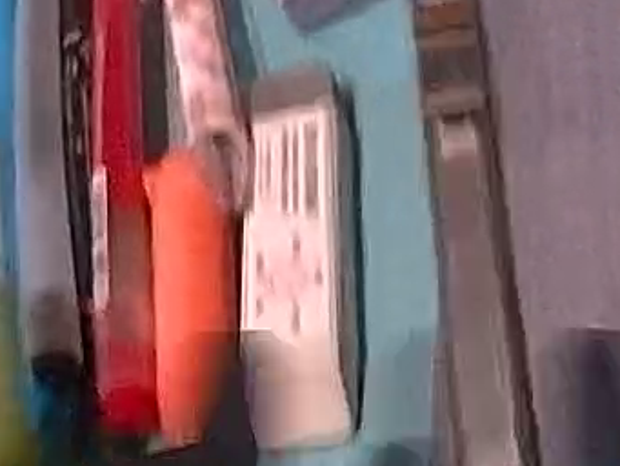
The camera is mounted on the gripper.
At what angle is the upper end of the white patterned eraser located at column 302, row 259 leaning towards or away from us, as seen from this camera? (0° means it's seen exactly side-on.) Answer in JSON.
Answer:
{"direction": "away", "degrees": 25}
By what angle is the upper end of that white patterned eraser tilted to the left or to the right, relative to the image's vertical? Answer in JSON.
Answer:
{"direction": "left", "degrees": 1}
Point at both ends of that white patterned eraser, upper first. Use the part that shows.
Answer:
column 298, row 68 and column 308, row 450
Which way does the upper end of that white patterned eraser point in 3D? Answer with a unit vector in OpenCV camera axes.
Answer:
x=-0.02, y=-0.90, z=0.44
